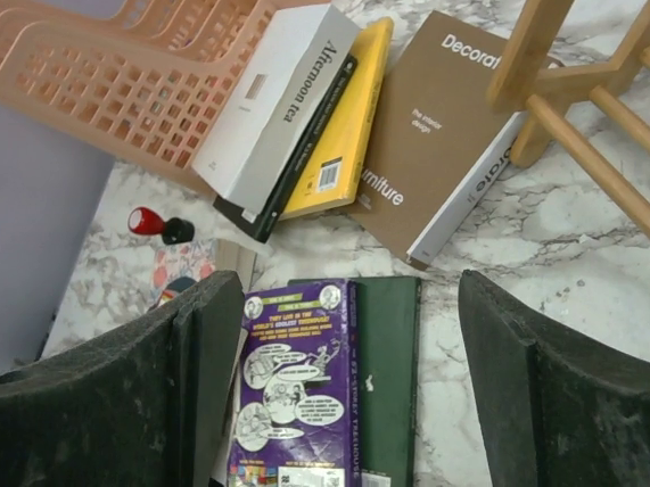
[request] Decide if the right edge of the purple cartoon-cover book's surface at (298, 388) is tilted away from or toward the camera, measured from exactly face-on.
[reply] Toward.
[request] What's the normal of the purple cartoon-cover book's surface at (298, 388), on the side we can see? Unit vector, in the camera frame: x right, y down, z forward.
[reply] (-0.52, -0.27, -0.81)
